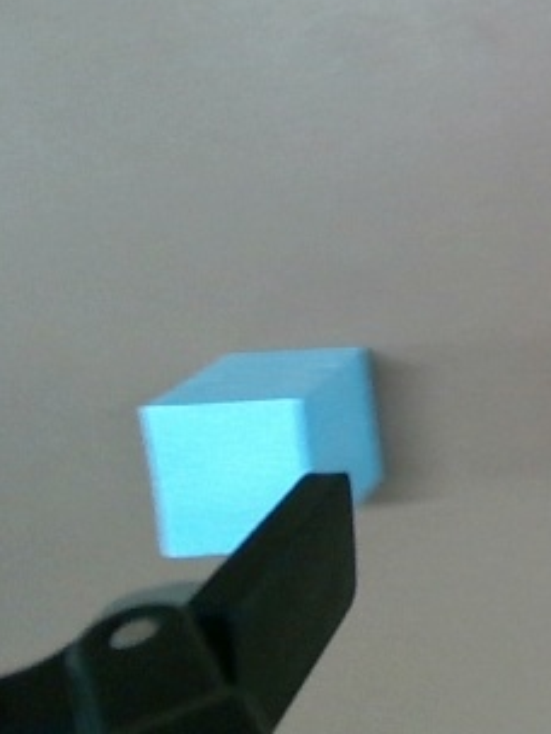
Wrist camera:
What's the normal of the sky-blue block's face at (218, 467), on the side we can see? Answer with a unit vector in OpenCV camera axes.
x=-0.44, y=0.33, z=-0.83
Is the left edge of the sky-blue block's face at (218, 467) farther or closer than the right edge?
Farther
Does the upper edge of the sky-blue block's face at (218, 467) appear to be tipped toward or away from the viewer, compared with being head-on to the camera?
Toward
